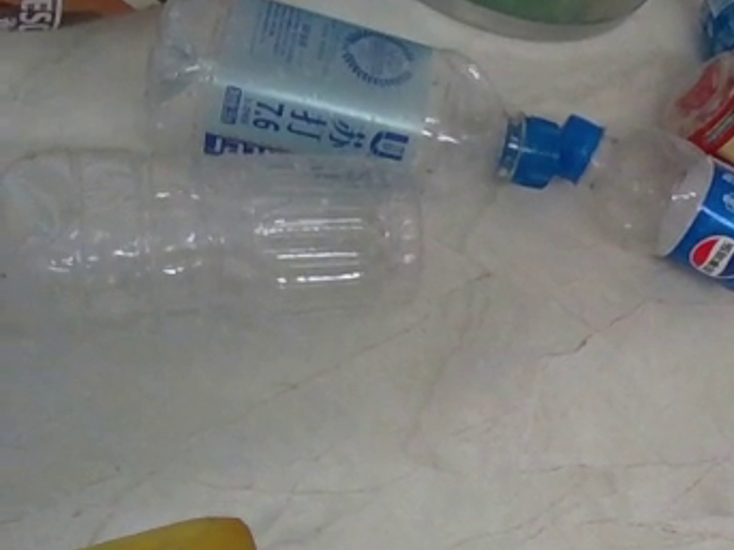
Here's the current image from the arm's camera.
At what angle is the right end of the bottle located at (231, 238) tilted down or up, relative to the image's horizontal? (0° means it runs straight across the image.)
0 degrees
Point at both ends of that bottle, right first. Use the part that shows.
(420, 237) and (0, 240)
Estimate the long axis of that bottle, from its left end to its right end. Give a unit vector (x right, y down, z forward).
x=0.97, y=-0.02, z=0.22
